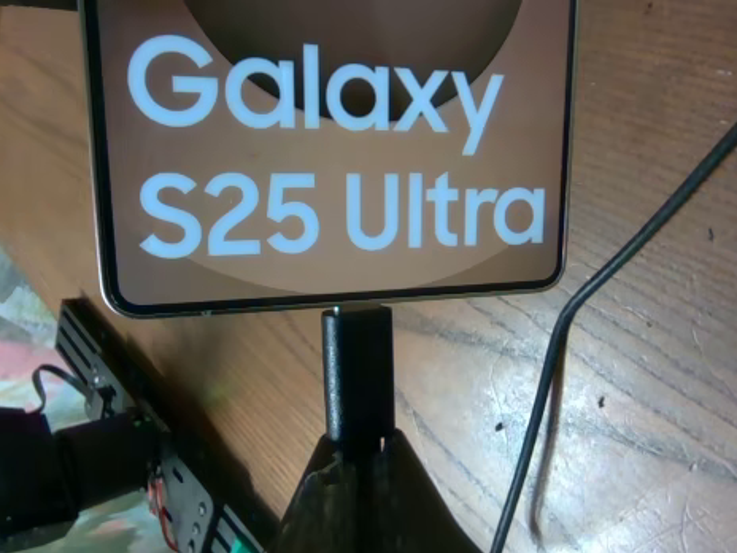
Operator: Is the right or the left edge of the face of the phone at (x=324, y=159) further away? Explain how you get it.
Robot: Normal (right, down, forward): [0.28, 0.15, -0.95]
Result: The right edge
